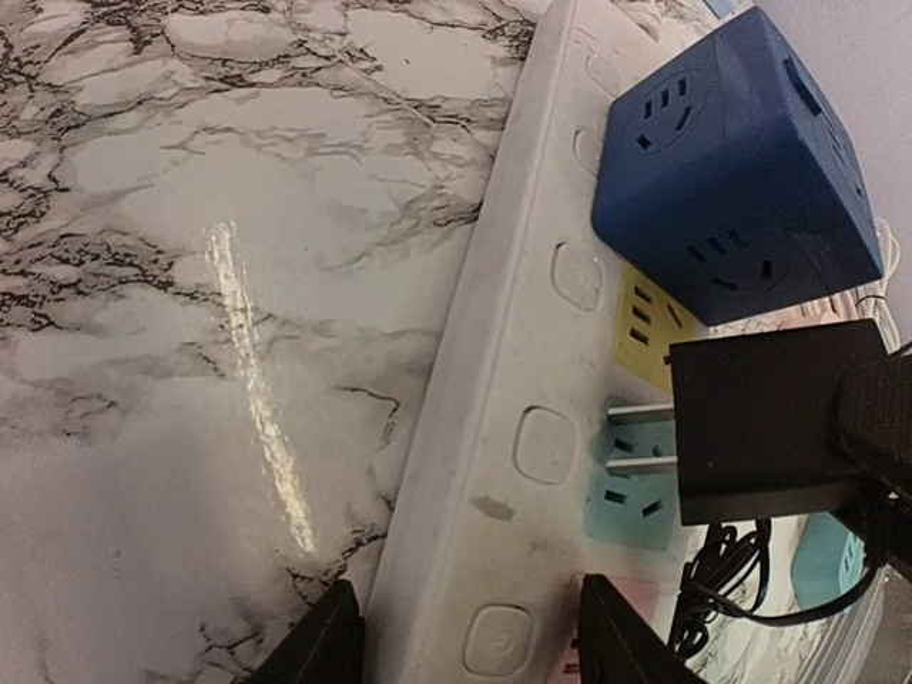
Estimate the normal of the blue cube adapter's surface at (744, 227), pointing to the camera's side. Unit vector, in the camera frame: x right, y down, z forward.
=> x=-0.37, y=0.84, z=-0.39
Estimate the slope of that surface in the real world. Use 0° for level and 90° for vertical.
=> 89 deg.
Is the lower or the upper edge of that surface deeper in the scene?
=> Lower.
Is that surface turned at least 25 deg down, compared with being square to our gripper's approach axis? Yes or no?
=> Yes.
